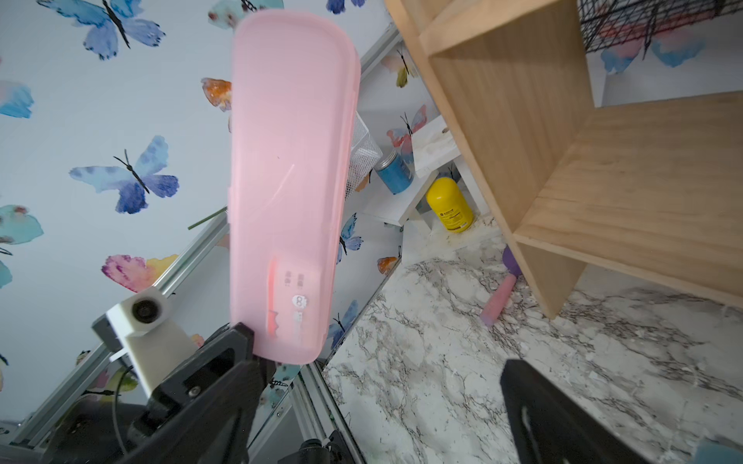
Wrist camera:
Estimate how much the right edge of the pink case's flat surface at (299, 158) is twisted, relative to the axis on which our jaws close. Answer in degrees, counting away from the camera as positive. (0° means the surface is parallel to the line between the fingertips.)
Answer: -4
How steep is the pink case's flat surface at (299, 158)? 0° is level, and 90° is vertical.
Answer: 68 degrees
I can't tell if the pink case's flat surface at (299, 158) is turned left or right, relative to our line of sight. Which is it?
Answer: left
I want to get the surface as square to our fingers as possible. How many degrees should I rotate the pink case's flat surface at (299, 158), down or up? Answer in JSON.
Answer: {"turn": "down", "degrees": 10}
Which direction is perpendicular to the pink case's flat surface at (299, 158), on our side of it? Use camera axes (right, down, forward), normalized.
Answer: x=-0.09, y=0.29, z=-0.95
